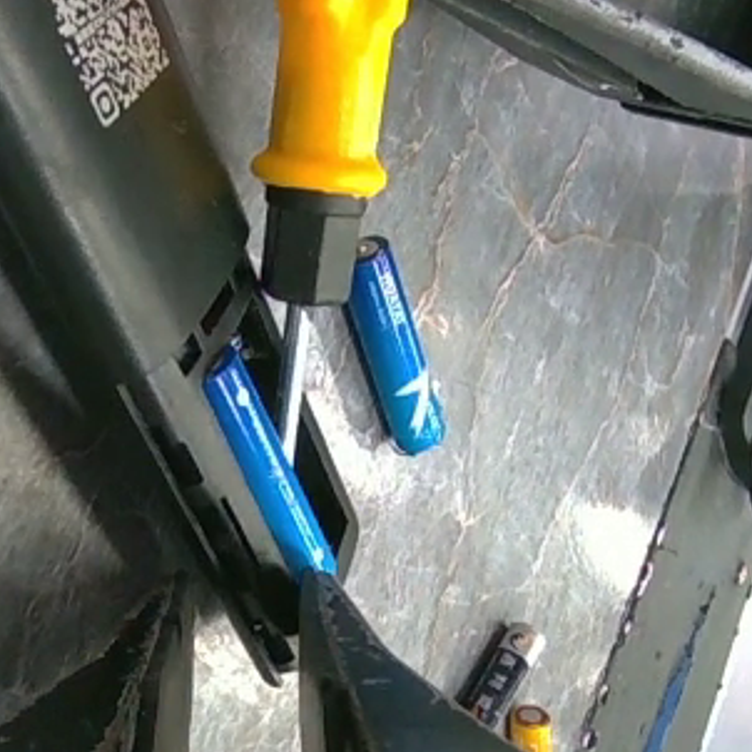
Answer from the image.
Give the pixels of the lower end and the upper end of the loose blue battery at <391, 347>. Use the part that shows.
<420, 454> and <361, 239>
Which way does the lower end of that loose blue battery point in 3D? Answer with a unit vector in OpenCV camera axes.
x=0.25, y=0.83, z=0.50
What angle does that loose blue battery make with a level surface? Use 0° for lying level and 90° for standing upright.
1 degree.
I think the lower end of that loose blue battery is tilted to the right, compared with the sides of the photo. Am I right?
Yes.
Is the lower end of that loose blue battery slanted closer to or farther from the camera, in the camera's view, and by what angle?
Farther by 29 degrees.
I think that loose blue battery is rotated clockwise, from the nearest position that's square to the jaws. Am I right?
No.
